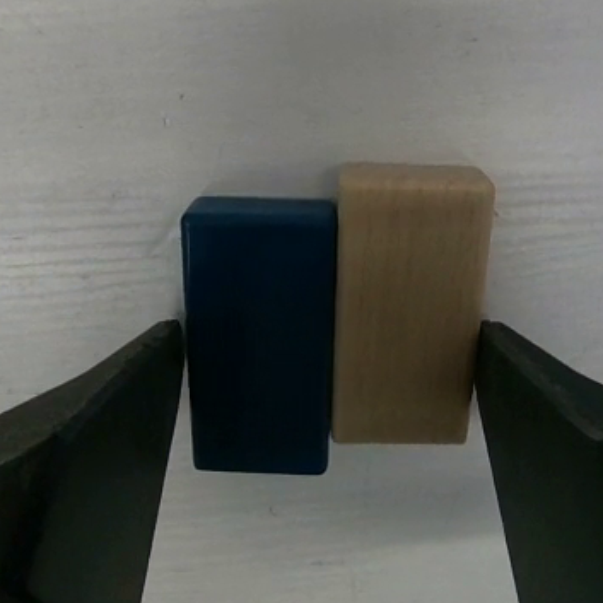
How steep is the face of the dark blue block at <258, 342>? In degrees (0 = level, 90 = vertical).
1 degree
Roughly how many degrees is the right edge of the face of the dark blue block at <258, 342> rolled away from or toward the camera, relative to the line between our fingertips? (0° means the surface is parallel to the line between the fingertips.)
0 degrees
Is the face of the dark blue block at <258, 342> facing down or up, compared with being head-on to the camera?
Down
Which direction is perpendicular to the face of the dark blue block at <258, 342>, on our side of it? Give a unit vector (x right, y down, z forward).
(-0.05, 0.40, -0.91)
